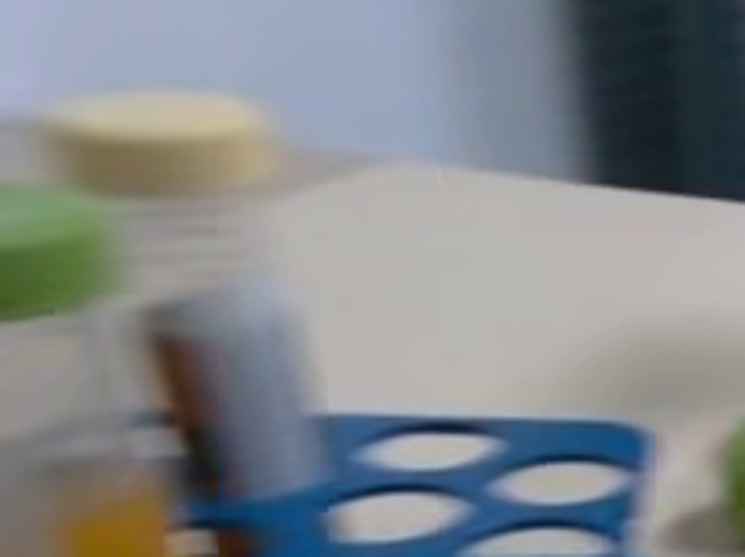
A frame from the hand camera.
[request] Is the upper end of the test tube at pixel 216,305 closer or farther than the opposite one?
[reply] closer
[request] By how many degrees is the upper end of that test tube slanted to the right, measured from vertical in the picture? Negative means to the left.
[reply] -16
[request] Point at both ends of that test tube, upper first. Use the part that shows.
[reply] 156,94 and 270,497
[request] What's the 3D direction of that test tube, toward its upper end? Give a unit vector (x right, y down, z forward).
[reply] (-0.13, -0.95, -0.28)
